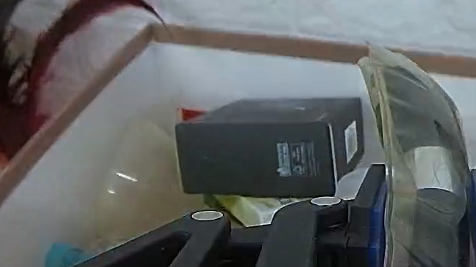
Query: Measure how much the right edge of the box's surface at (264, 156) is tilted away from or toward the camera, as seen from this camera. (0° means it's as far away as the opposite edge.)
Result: 19° toward.
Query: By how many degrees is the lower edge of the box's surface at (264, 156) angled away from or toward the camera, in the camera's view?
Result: 12° away.
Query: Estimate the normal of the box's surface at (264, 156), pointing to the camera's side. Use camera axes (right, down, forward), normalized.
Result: (-0.37, 0.16, -0.91)
